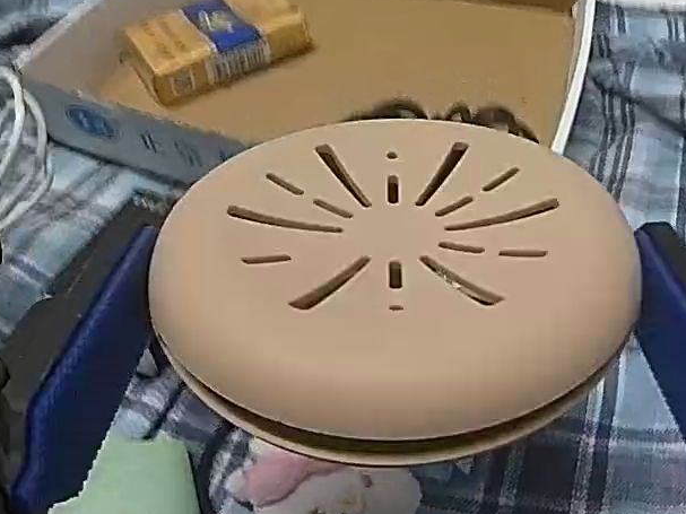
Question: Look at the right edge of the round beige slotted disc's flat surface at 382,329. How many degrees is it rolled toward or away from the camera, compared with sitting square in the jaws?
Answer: Toward by 2°.

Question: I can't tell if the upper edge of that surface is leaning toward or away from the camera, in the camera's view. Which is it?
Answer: Away.

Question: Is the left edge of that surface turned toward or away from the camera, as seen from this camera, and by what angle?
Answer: Away by 3°.

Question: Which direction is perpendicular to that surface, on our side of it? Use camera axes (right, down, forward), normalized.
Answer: x=-0.06, y=-0.80, z=-0.60

